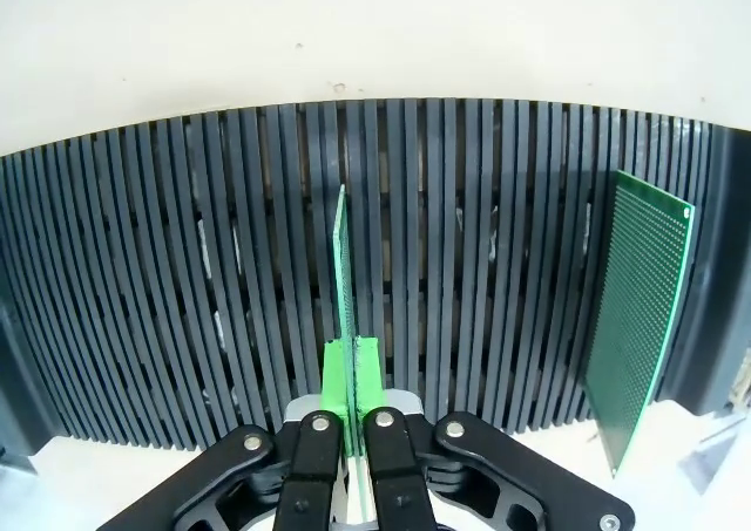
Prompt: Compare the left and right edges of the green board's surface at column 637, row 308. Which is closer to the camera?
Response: The right edge

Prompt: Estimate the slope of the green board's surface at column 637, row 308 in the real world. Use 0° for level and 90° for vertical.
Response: 76°

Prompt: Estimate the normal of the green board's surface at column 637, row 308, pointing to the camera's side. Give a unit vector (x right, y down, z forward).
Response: x=-0.98, y=-0.03, z=0.18

